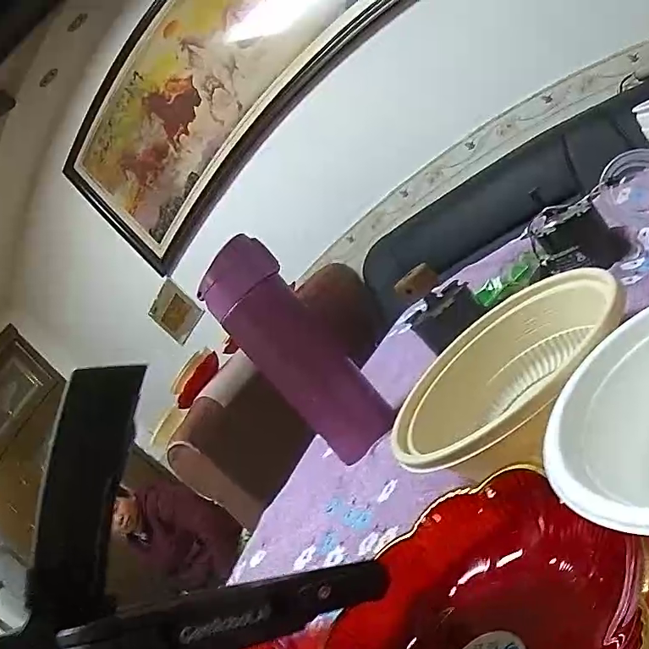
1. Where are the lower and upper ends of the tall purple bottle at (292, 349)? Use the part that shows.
(374, 446) and (215, 252)
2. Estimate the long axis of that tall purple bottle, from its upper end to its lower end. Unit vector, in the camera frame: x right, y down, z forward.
x=0.63, y=0.77, z=-0.05
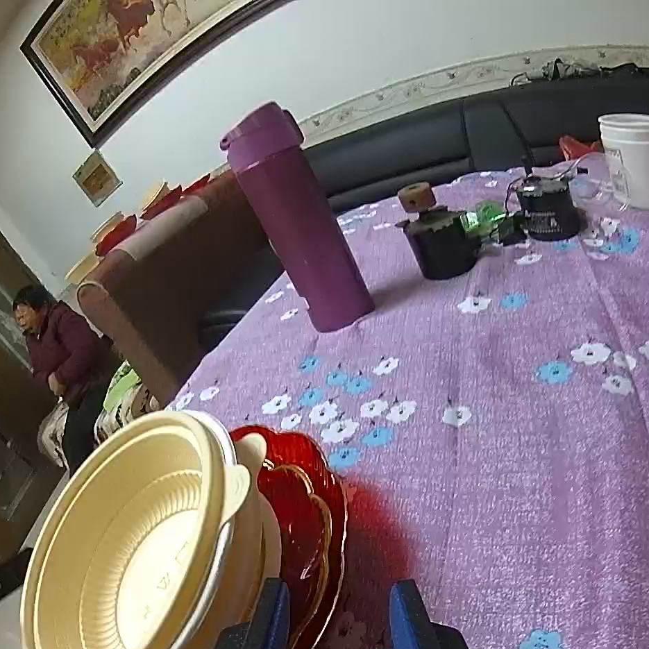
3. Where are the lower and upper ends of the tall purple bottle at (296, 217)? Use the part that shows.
(346, 326) and (244, 113)
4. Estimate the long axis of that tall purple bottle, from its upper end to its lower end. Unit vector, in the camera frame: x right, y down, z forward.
x=0.39, y=0.86, z=0.32
